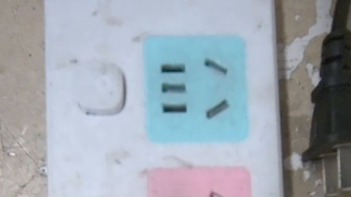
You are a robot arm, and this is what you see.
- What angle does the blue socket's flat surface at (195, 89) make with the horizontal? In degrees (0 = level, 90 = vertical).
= 4°.
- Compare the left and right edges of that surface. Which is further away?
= Right.
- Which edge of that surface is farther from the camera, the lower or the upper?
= Upper.
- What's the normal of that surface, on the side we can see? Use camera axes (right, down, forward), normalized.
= x=0.07, y=-0.58, z=-0.81
